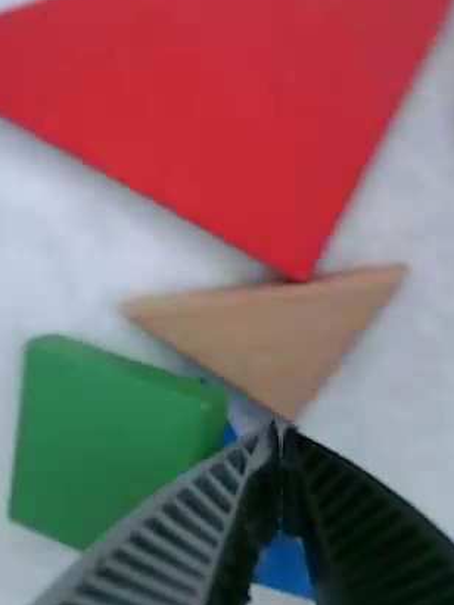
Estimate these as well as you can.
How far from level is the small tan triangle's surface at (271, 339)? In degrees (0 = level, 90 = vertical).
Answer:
2 degrees.
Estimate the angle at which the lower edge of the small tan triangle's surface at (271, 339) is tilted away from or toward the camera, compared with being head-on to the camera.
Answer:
16 degrees away from the camera.
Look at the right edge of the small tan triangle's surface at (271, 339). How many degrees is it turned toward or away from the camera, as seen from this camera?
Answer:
6 degrees toward the camera.
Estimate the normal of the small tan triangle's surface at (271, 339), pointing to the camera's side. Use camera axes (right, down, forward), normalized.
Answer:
[-0.16, 0.23, -0.96]
